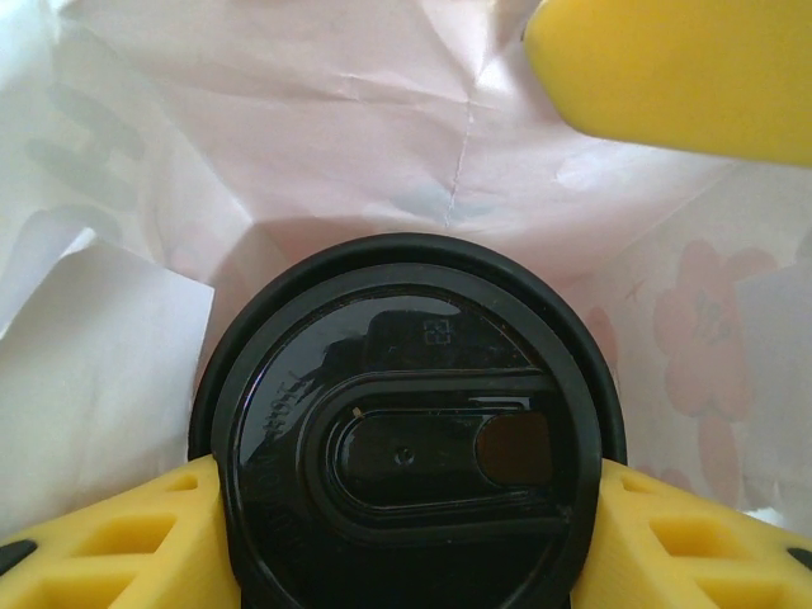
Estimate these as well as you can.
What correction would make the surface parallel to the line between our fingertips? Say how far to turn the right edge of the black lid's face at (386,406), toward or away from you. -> 0°
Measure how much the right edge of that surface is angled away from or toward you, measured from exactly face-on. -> toward by 3°
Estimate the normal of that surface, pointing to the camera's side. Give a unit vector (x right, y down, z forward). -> x=-0.01, y=-0.20, z=-0.98
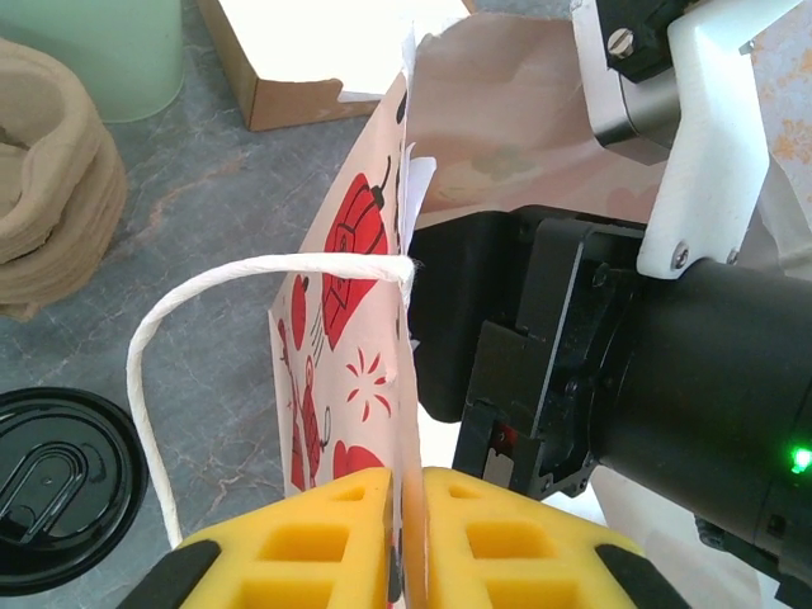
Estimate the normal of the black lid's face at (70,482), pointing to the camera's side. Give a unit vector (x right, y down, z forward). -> x=0.36, y=-0.16, z=-0.92
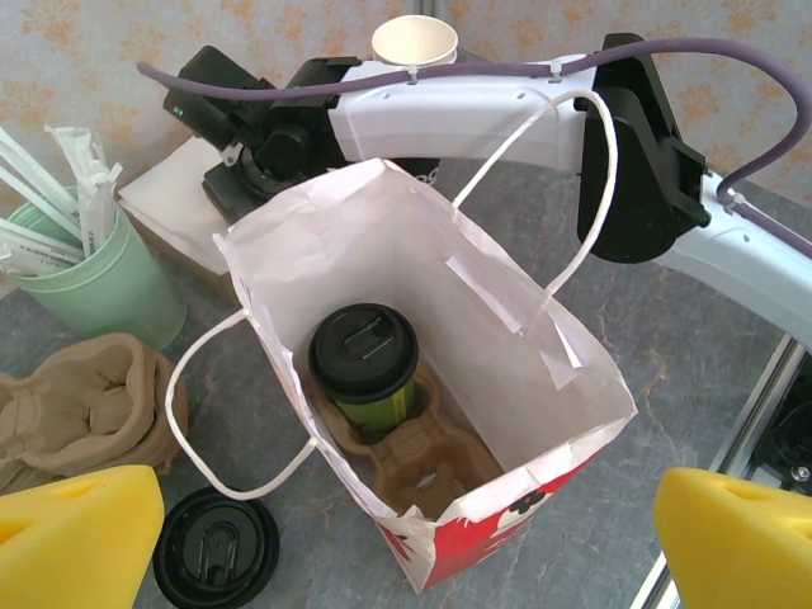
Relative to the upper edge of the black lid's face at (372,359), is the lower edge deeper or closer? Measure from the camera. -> closer
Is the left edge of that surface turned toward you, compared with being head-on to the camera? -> no
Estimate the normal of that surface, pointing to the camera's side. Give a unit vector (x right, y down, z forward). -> x=-0.09, y=-0.55, z=-0.83
